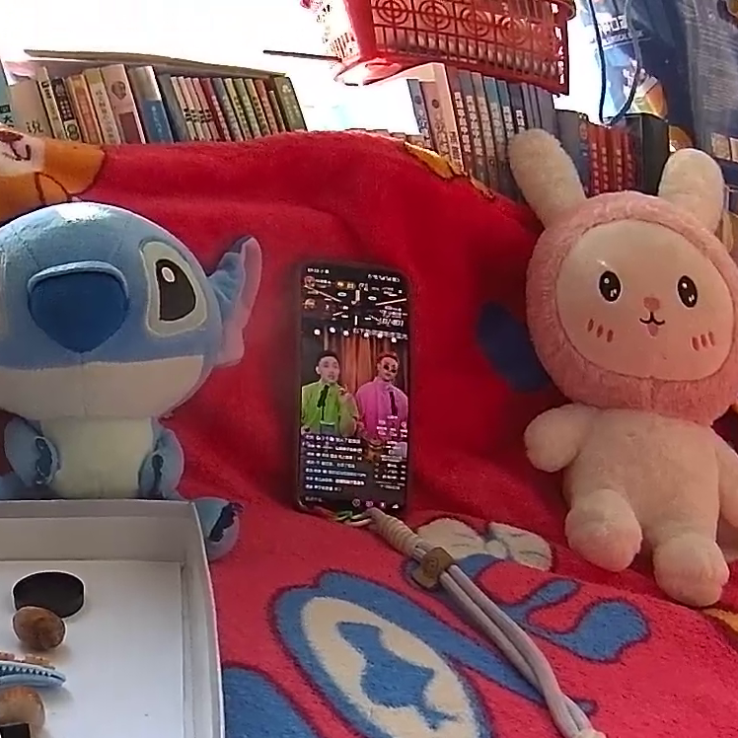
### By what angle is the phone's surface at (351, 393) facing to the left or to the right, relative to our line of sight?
11° to the right

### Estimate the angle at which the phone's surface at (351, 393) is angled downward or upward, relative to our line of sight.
7° upward

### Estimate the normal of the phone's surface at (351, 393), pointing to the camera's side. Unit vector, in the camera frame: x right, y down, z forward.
x=0.22, y=-0.15, z=-0.96

